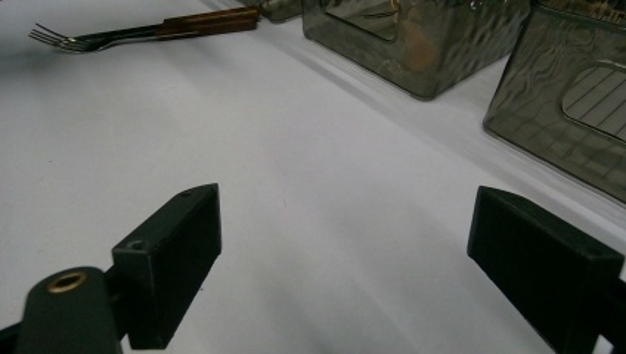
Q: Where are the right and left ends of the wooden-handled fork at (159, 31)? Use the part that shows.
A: (260, 17) and (35, 48)
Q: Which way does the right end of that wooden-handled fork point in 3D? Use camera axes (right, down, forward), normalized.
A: [0.99, -0.16, 0.04]
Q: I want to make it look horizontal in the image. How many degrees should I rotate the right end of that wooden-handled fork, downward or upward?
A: Turn it down by 8°
